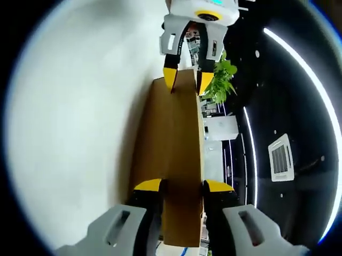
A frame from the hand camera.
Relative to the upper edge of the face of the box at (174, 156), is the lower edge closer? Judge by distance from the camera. Yes
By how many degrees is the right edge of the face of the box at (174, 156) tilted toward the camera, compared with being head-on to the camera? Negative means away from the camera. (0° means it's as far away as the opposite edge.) 22
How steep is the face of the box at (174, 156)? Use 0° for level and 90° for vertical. 87 deg
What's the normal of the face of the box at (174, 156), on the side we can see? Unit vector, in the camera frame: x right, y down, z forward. x=-0.38, y=-0.49, z=-0.78
